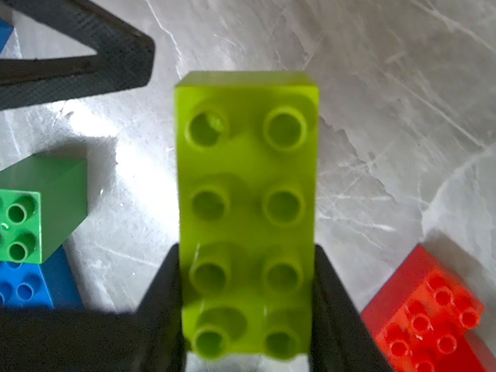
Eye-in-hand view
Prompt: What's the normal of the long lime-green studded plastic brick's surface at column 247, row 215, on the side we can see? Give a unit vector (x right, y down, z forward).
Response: x=-0.03, y=0.42, z=-0.91

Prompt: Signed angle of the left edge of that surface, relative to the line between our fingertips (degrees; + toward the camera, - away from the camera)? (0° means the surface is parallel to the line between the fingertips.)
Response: -1

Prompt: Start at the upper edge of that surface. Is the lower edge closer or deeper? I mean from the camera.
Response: deeper

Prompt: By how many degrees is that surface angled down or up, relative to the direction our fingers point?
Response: 19° up

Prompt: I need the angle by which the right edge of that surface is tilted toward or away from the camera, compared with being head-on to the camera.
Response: 2° toward

